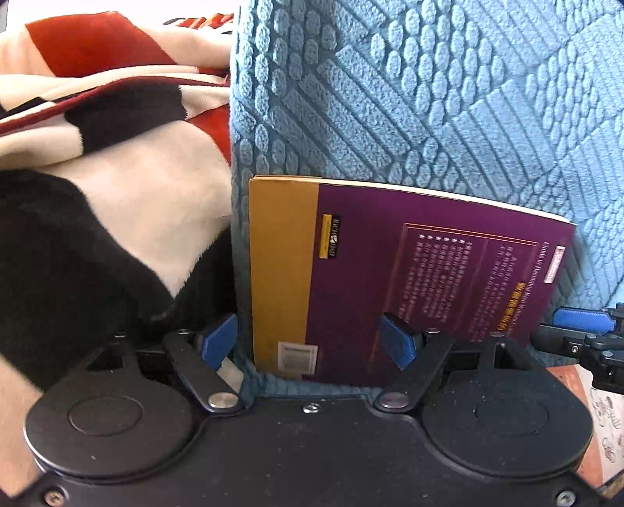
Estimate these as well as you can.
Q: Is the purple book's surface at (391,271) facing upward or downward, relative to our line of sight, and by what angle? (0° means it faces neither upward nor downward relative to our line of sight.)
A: 30 degrees down
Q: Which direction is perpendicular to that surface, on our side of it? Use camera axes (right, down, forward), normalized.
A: [-0.11, 0.44, -0.89]
